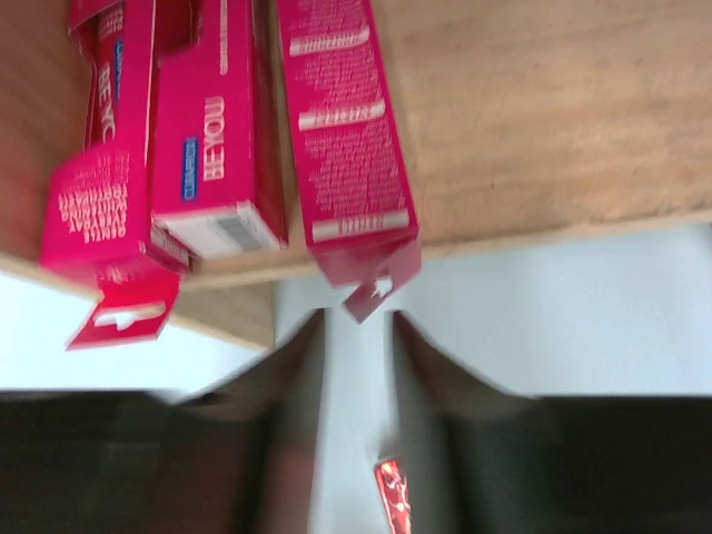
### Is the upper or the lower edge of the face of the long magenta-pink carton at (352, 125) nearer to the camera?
The lower edge

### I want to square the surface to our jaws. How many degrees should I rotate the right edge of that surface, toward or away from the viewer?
Turn it 7° away from the viewer

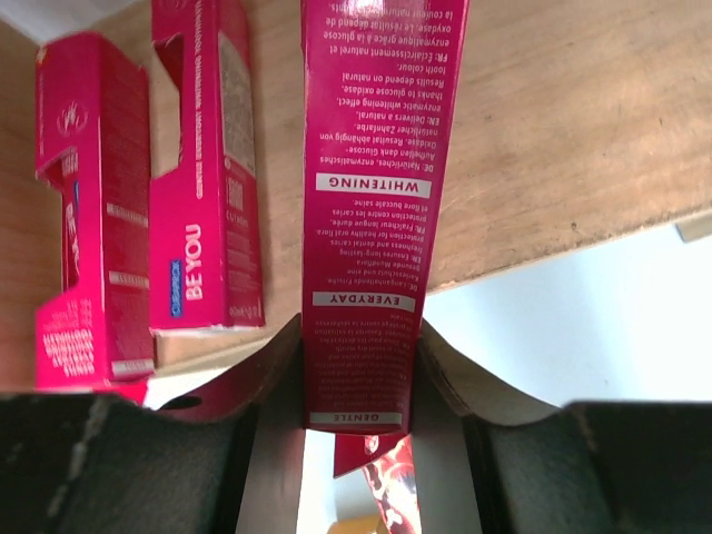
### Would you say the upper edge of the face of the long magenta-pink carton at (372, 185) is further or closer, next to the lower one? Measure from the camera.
Closer

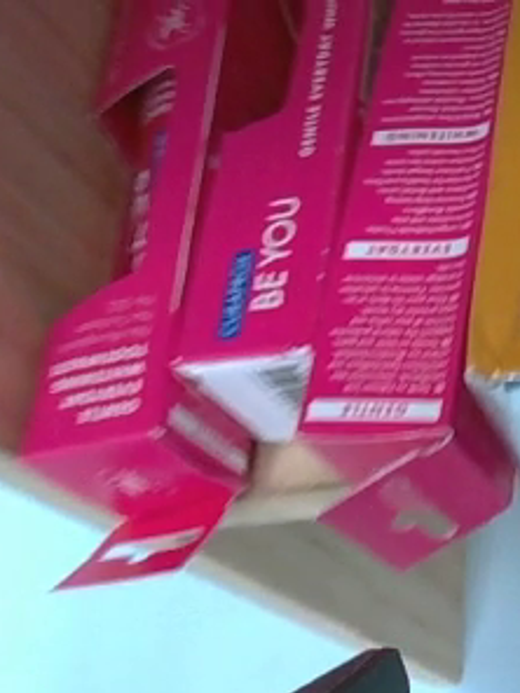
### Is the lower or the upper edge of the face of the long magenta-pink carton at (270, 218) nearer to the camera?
The lower edge

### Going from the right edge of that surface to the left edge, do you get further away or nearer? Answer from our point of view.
Further away

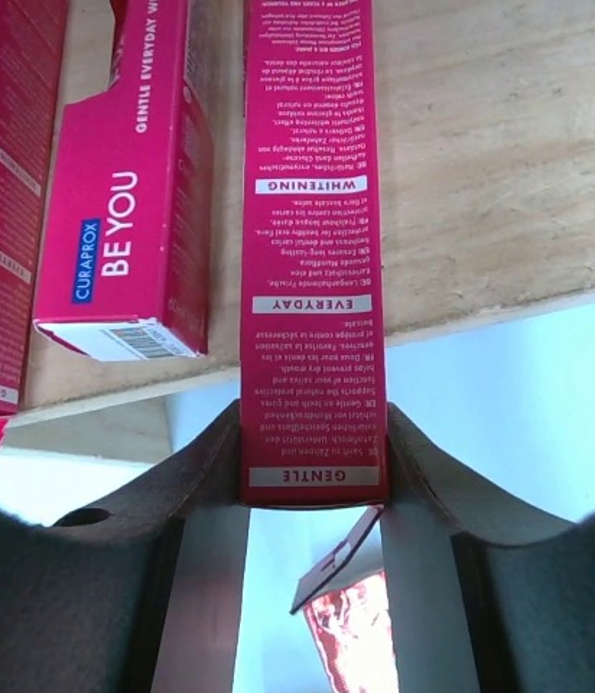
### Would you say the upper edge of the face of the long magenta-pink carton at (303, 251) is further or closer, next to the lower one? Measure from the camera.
Further

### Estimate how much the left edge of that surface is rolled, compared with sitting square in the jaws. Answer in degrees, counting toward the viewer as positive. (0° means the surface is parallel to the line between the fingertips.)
0

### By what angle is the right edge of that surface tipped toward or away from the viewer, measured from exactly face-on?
2° toward the viewer

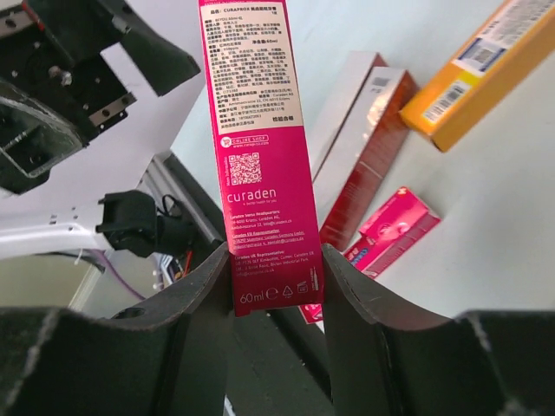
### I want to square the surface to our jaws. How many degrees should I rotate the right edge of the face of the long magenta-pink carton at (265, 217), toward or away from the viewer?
Turn it 8° toward the viewer

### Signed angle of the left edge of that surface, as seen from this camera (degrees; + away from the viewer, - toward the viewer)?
-5

